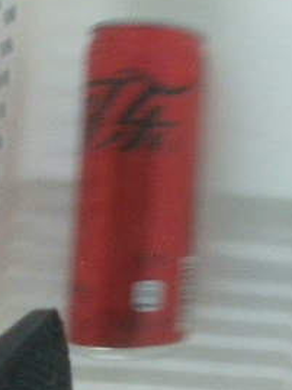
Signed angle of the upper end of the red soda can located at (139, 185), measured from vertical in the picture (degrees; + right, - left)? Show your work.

Ends: upper (155, 24); lower (122, 349)
Result: 6

